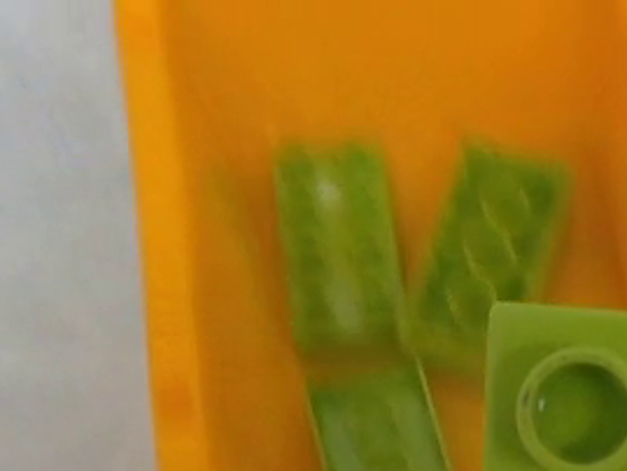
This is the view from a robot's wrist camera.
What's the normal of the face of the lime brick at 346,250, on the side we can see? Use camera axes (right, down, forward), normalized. (-0.22, -0.56, -0.80)
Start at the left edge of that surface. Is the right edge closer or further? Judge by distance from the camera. closer
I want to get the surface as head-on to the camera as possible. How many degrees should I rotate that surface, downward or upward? turn it 34° down
